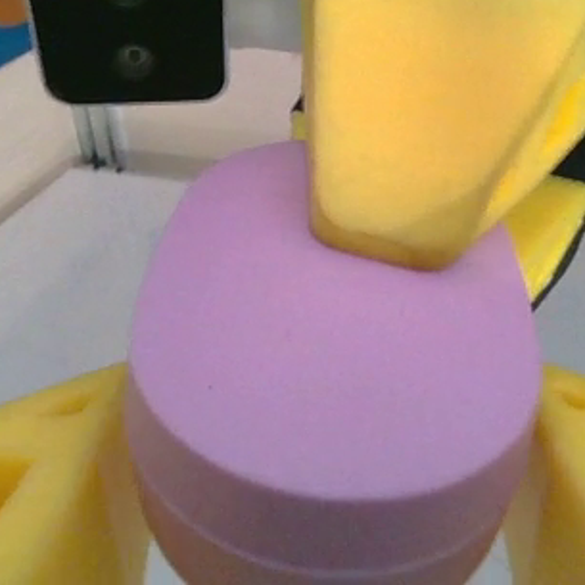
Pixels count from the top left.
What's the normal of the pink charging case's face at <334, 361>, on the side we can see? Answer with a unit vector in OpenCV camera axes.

(0.08, -0.77, -0.63)

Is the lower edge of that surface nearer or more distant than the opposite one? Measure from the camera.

nearer

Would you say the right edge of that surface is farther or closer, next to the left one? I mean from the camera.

farther

